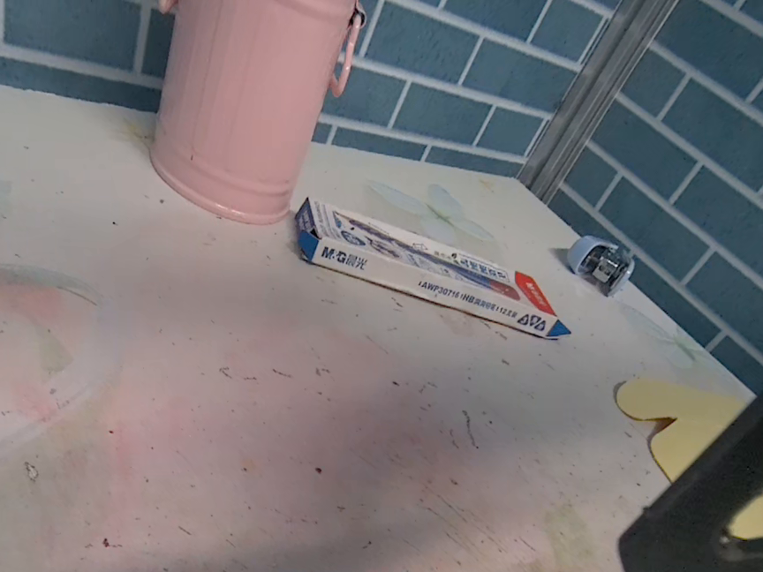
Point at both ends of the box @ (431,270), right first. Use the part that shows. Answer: (574,322) and (294,220)
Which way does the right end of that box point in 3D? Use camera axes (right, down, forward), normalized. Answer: x=0.88, y=0.29, z=0.38
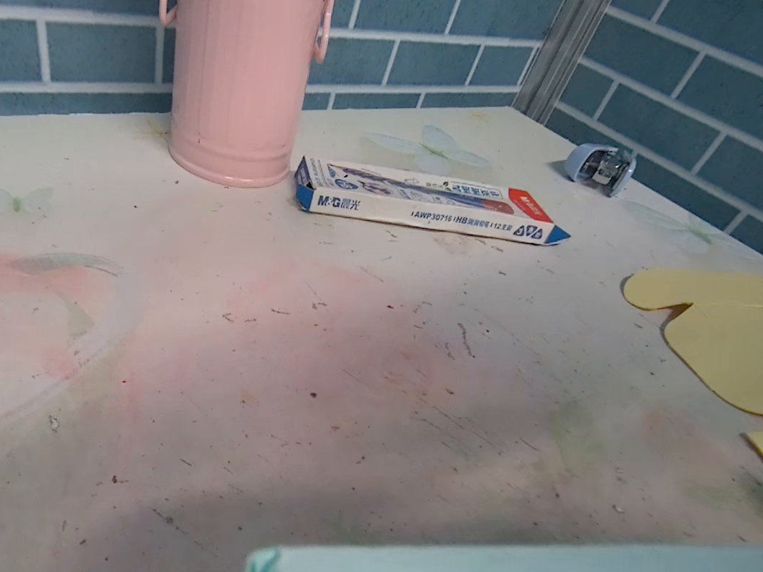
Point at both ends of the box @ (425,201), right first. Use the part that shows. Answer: (573,225) and (295,179)
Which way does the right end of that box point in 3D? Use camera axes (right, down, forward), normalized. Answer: x=0.91, y=0.16, z=0.38
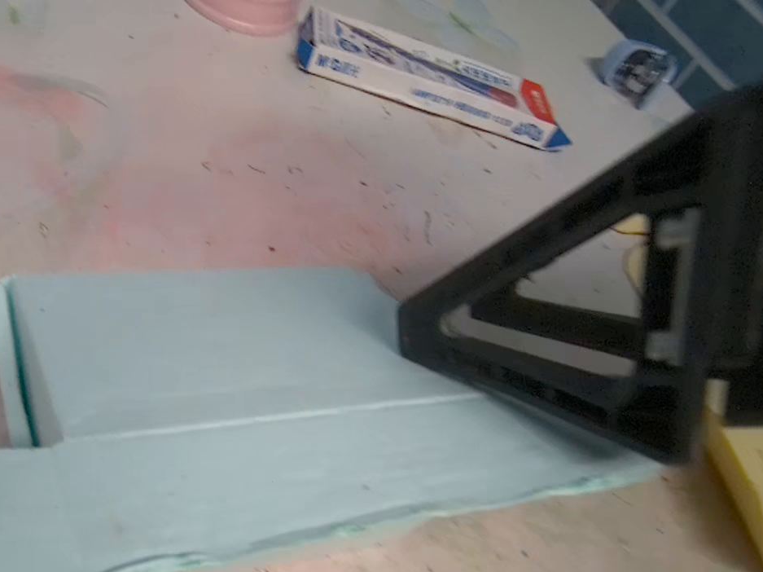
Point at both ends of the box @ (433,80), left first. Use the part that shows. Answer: (299,32) and (576,130)
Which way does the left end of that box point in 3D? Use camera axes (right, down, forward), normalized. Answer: x=-0.88, y=-0.29, z=-0.37
